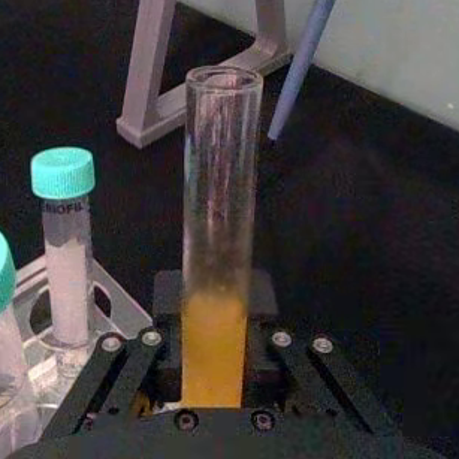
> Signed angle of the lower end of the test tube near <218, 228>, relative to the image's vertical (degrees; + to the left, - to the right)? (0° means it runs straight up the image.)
2
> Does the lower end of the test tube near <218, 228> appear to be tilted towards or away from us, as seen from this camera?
away
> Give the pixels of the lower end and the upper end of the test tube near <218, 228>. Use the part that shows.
<212, 408> and <224, 66>
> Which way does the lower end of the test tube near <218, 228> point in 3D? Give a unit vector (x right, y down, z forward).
(-0.04, 0.85, 0.53)
